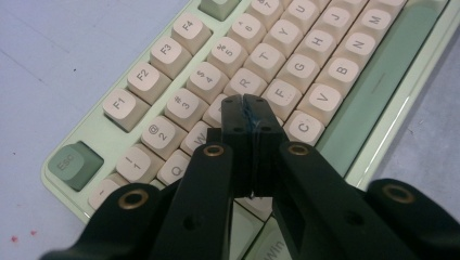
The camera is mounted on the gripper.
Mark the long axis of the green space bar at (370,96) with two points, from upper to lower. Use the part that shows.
(427,5) and (326,166)
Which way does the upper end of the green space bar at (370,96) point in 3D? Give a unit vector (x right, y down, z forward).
(0.59, -0.78, 0.19)
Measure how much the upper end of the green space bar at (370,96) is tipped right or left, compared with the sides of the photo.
32 degrees right
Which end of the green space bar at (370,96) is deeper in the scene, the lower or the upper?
upper
